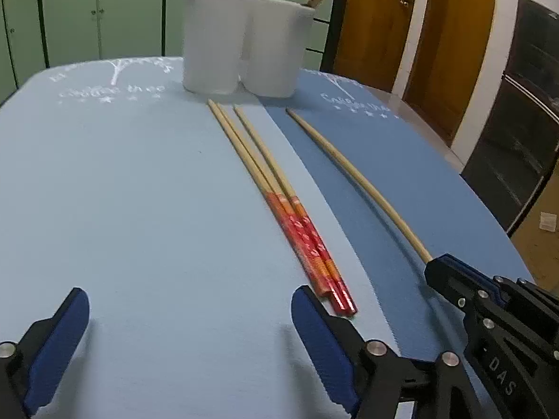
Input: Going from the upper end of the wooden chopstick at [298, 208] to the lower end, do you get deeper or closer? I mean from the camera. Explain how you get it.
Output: Ends: lower [351, 315]; upper [234, 106]
Axis, upper to lower (right, down, forward): x=0.35, y=0.69, z=-0.63
Result: closer
